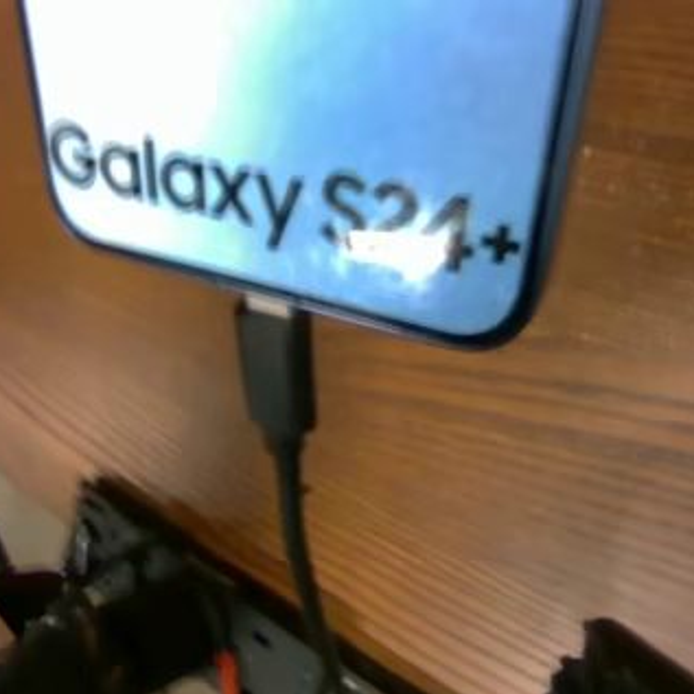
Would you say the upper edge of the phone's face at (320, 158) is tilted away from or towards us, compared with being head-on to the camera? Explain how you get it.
Normal (right, down, forward): x=-0.47, y=0.36, z=-0.81
Result: Towards.

